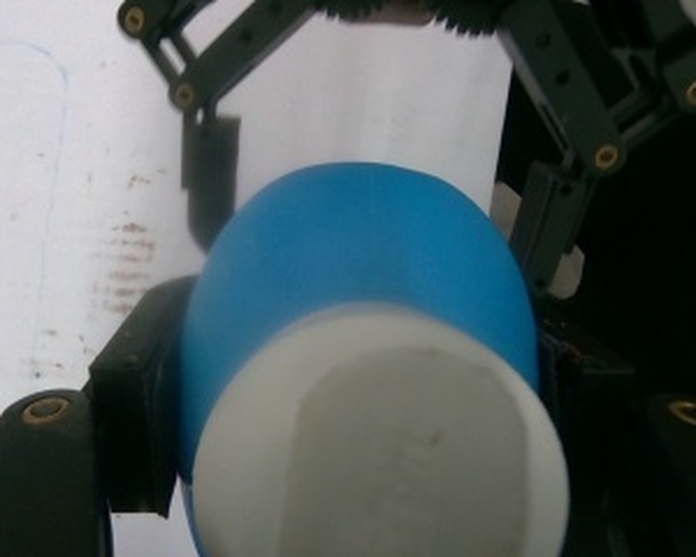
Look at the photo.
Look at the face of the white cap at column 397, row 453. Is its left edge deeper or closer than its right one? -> closer
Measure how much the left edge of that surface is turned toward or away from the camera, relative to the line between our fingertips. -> 0 deg
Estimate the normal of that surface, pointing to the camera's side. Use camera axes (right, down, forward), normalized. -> [0.11, -0.06, -0.99]
